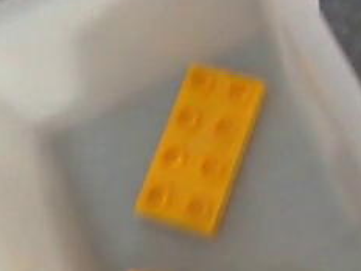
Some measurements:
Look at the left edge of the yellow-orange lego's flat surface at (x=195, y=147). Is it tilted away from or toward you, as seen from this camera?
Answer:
Away.
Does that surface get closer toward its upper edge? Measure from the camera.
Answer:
Nope.
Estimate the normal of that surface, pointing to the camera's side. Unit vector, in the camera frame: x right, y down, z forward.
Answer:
[-0.22, -0.29, -0.93]
